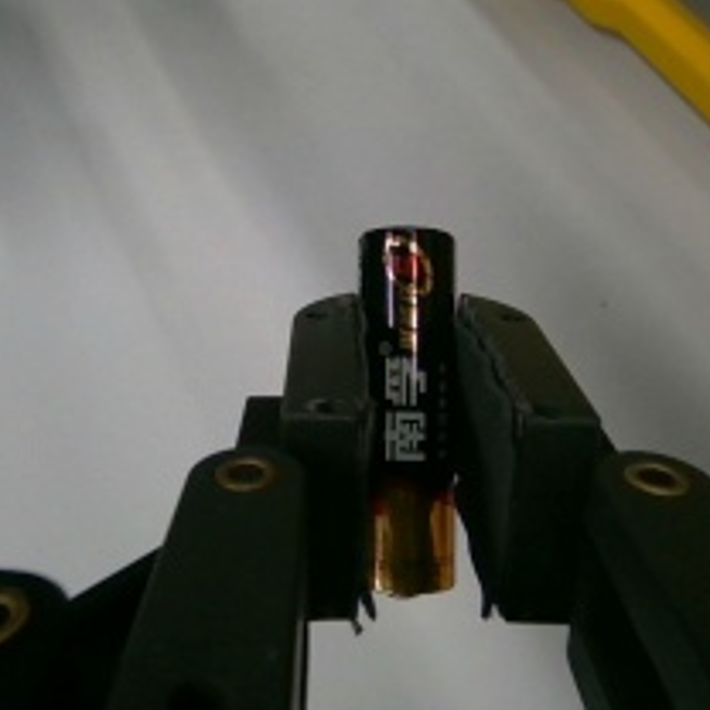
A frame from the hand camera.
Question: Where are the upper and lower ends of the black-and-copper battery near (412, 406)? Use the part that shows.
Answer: (407, 229) and (418, 595)

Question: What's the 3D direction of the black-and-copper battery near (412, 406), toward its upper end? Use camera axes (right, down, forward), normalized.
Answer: [-0.01, -0.99, 0.16]

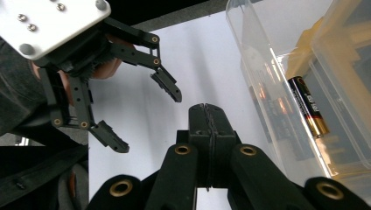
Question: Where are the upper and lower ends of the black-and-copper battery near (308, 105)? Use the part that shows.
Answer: (293, 77) and (323, 136)

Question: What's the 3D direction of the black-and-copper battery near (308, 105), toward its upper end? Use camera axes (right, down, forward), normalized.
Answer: [-0.22, -0.90, 0.37]

